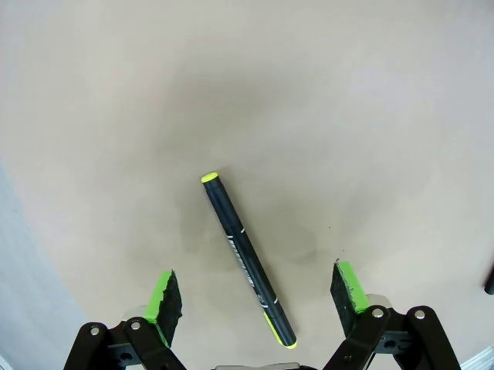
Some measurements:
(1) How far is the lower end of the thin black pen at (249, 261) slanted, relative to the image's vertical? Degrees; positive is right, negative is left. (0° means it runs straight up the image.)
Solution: 25
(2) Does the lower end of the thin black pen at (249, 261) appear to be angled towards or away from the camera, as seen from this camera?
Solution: away
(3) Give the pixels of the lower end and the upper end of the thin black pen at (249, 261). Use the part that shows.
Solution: (291, 348) and (208, 173)
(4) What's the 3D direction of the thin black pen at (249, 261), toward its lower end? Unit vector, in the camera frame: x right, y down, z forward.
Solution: x=0.38, y=0.90, z=0.22
